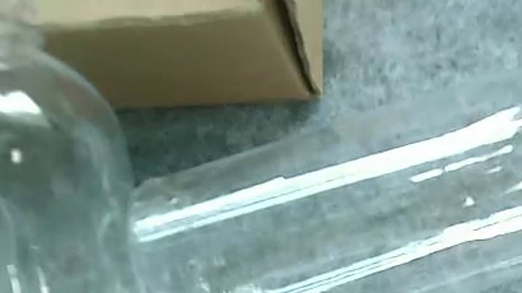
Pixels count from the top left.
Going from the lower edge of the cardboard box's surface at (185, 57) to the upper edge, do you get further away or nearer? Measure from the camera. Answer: Nearer.
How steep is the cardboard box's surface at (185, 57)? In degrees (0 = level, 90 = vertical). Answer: 84°.
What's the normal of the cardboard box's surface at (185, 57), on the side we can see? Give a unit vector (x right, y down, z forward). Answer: [0.02, 0.95, -0.31]
